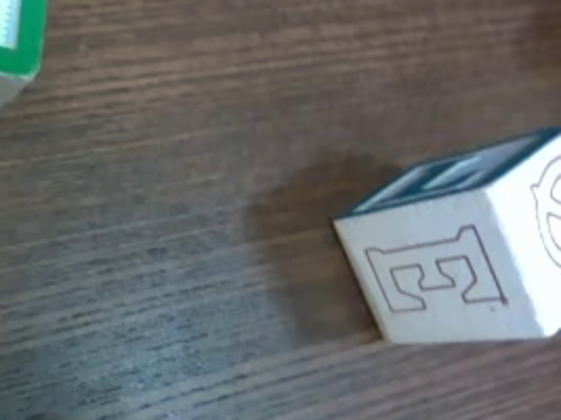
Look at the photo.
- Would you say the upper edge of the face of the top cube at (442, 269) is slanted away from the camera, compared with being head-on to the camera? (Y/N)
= N
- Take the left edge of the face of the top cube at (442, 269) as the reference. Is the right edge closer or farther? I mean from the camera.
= closer
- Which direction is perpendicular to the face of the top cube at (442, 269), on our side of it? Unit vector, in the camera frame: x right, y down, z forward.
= (-0.60, 0.40, -0.69)
